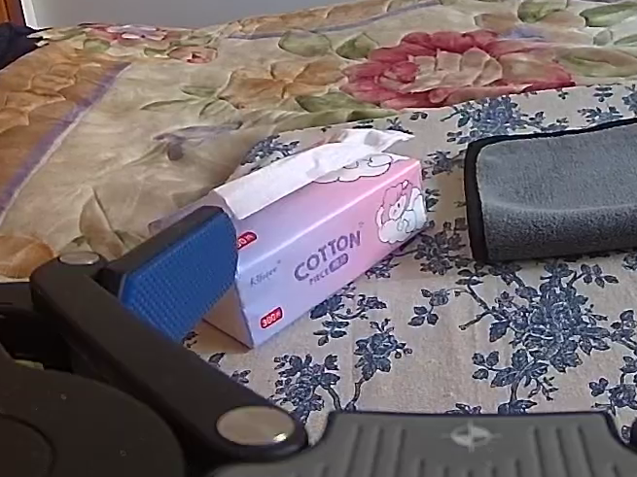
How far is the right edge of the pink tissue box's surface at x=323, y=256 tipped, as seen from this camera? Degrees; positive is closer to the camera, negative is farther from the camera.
-45

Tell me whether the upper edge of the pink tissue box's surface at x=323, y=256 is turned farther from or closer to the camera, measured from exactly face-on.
Closer

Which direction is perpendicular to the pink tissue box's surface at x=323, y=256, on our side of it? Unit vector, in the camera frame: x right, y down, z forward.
x=0.67, y=0.27, z=-0.69

